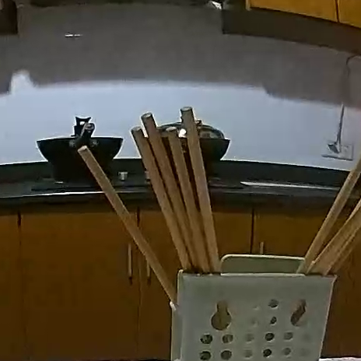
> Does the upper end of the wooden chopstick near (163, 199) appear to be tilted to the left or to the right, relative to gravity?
to the left
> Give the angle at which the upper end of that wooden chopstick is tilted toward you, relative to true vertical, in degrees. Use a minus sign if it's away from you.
24
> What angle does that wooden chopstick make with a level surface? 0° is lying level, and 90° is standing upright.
60 degrees
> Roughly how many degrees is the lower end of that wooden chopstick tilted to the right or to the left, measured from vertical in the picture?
21 degrees to the right
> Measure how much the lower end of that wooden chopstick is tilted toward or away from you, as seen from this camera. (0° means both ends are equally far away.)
27 degrees away from me
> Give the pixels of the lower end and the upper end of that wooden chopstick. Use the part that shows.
(189, 271) and (135, 127)
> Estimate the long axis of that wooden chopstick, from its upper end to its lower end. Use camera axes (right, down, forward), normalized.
[0.29, 0.86, 0.42]
